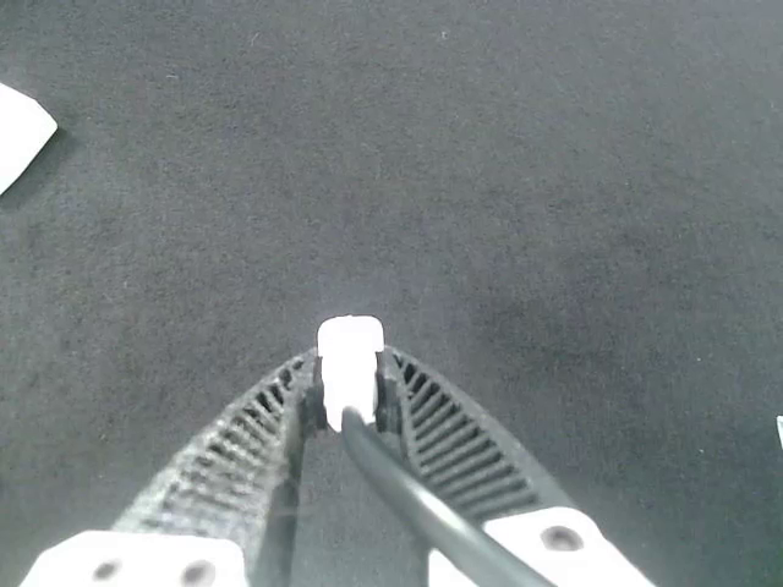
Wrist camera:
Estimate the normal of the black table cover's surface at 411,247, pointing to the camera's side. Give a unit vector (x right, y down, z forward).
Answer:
[0.04, -0.33, -0.94]
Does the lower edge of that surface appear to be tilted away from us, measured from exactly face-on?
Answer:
No
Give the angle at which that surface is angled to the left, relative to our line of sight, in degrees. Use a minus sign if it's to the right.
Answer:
-5
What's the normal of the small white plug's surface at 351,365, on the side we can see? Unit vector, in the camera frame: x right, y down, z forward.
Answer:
[0.07, -0.63, -0.77]
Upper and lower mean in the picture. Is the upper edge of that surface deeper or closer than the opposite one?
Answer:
Deeper
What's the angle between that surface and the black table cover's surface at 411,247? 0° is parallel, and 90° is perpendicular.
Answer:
20 deg
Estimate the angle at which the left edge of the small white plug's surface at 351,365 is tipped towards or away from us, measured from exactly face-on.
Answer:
Towards by 1 deg
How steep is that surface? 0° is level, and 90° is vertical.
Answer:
20 deg
